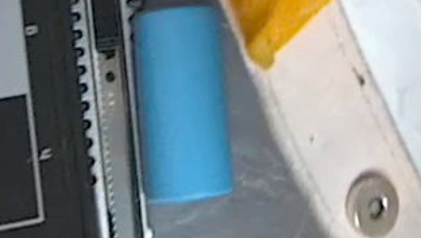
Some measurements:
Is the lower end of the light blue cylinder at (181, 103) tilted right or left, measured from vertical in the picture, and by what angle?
3 degrees right

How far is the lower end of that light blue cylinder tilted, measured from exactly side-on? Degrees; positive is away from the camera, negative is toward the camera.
-1

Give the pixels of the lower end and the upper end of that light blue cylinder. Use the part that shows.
(186, 203) and (177, 7)

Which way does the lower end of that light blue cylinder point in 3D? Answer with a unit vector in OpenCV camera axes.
x=0.07, y=1.00, z=0.00

